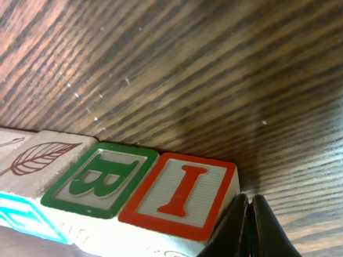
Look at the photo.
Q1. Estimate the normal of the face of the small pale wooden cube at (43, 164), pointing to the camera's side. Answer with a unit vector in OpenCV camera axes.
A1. [-0.30, -0.69, -0.65]

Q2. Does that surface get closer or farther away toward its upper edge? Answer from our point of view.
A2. farther away

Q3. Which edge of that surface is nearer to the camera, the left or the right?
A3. right

